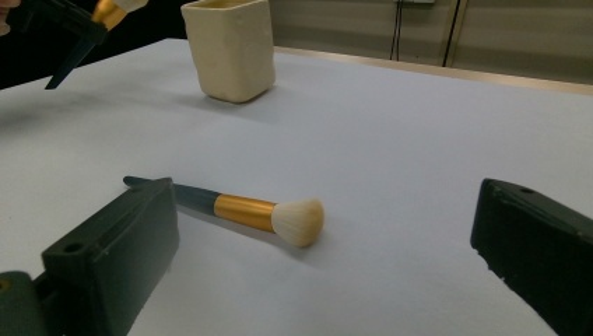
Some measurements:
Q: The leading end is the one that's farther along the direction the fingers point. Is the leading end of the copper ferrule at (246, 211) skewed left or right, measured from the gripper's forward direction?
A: Left.
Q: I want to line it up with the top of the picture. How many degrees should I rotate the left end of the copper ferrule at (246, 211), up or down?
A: Turn it down by 14 degrees.
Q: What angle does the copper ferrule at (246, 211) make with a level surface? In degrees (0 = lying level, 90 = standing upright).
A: 2 degrees.
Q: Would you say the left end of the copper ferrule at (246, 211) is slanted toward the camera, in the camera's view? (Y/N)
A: N
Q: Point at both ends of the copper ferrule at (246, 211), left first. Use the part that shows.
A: (214, 203) and (276, 218)
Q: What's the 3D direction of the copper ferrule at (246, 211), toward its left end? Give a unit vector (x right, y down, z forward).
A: x=-0.92, y=-0.16, z=0.36
